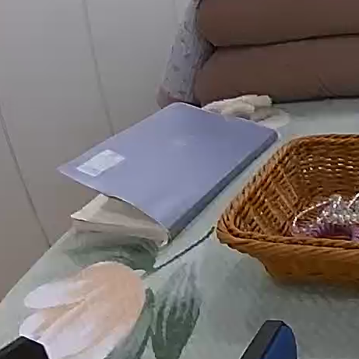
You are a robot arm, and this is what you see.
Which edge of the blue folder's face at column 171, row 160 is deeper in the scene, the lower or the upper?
Upper
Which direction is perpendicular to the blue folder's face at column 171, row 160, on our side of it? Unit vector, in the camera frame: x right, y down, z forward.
(0.00, -0.84, -0.55)
